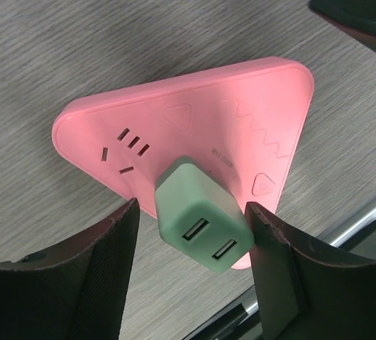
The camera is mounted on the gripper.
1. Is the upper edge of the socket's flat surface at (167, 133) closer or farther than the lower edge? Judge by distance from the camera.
Closer
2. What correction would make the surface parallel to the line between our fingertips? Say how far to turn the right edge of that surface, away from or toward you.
Turn it toward me by 13 degrees
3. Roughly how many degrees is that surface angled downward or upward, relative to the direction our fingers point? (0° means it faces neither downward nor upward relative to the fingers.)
Up by 24 degrees
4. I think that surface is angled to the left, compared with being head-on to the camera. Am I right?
No
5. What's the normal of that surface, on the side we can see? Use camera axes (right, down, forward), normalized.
(0.20, 0.42, -0.88)
